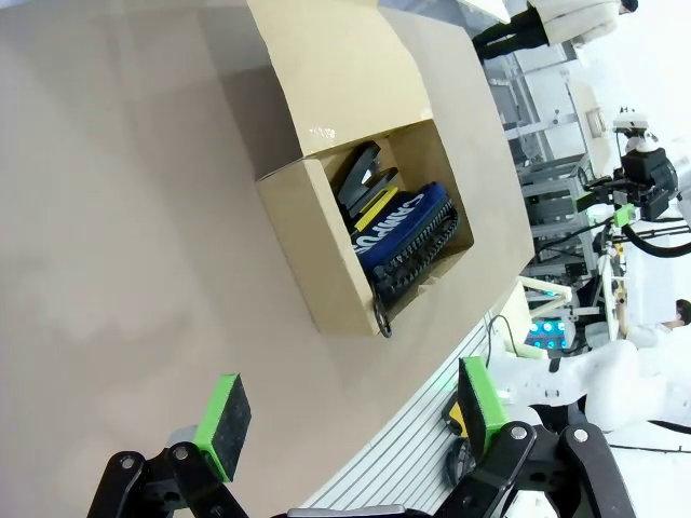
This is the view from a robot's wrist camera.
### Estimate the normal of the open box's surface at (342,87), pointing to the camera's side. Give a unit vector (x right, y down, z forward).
[0.69, -0.08, -0.72]

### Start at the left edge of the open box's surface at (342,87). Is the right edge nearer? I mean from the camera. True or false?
false

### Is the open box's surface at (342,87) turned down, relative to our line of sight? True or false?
false

